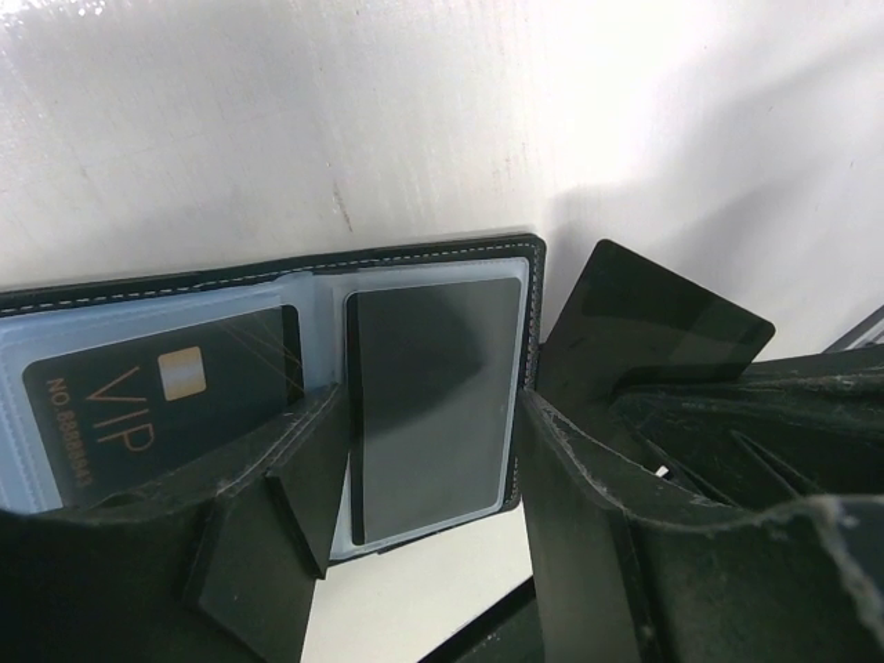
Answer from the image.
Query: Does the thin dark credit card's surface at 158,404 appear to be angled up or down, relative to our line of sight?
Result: down
